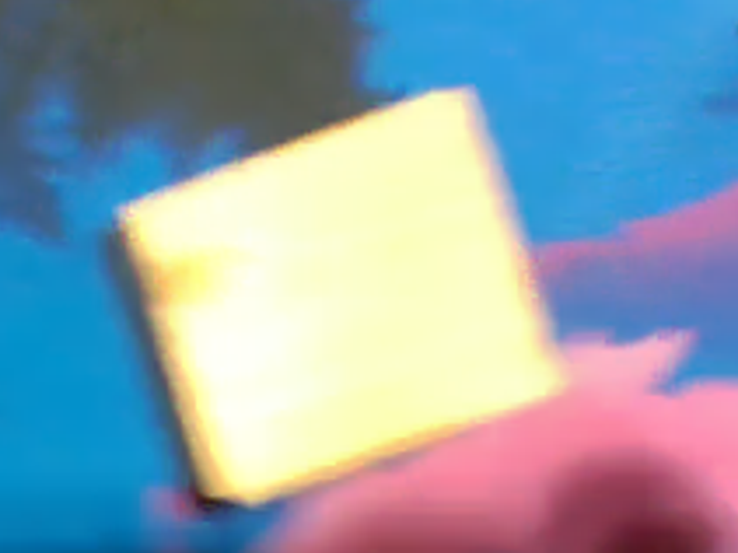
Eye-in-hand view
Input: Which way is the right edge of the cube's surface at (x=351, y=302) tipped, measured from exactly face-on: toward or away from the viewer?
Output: away from the viewer
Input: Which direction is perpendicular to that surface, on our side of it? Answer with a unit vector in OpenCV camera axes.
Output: x=0.28, y=-0.01, z=-0.96
